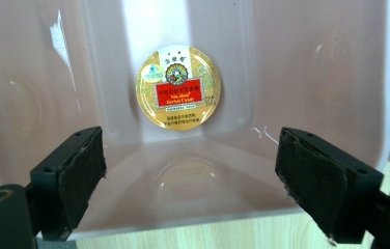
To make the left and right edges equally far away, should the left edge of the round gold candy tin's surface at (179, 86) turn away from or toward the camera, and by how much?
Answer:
turn it away from the camera by 4°
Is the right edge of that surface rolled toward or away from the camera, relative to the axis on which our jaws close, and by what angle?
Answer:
away by 1°
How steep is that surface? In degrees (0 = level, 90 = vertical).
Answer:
2°
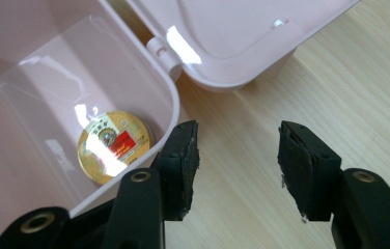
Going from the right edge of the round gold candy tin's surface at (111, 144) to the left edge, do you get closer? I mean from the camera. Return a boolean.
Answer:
false
